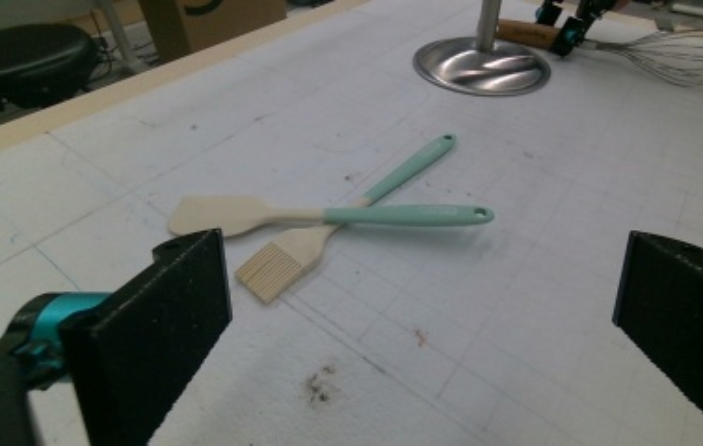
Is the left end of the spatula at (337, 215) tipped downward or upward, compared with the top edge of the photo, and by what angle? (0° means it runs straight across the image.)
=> up by 1°
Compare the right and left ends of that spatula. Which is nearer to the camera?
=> right
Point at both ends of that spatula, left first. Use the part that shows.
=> (168, 213) and (493, 216)
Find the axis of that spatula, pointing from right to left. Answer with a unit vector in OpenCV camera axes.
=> x=-0.97, y=-0.01, z=0.24
